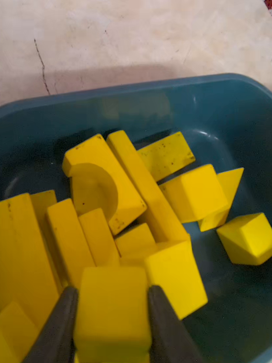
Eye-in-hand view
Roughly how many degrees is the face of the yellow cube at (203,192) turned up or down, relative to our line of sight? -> up by 15 deg
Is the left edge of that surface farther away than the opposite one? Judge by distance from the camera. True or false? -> false
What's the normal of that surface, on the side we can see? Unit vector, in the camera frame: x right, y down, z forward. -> [0.41, -0.24, -0.88]
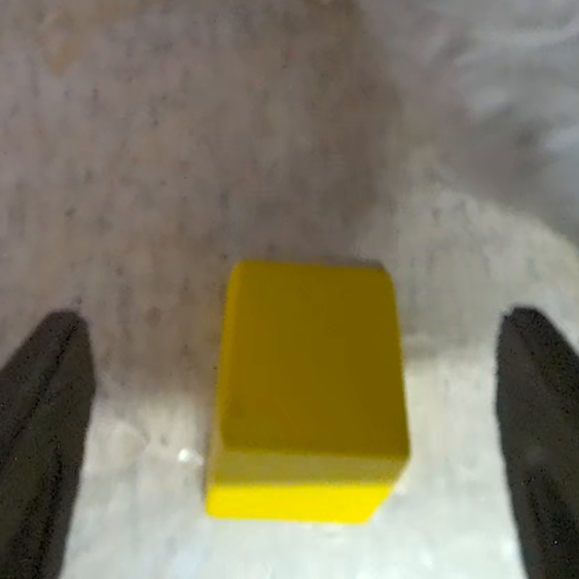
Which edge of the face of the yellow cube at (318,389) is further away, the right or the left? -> the right edge
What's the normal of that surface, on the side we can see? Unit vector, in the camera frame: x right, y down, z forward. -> [0.11, -0.49, -0.87]
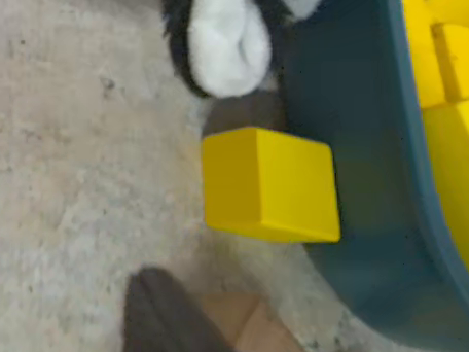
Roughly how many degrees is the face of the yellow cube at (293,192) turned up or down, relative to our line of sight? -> up by 9 deg
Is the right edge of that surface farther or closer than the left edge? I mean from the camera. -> farther
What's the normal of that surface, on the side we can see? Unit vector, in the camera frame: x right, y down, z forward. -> [0.64, -0.12, -0.76]
